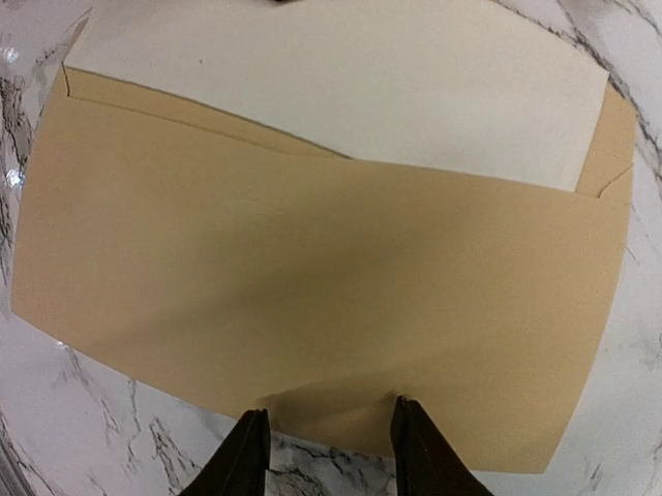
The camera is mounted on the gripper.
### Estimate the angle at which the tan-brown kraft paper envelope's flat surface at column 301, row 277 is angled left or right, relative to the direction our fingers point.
7 degrees left.

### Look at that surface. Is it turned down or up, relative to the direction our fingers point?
Up.

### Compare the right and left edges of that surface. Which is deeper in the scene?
Left.

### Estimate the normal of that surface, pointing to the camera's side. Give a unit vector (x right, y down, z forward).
x=-0.08, y=0.02, z=-1.00

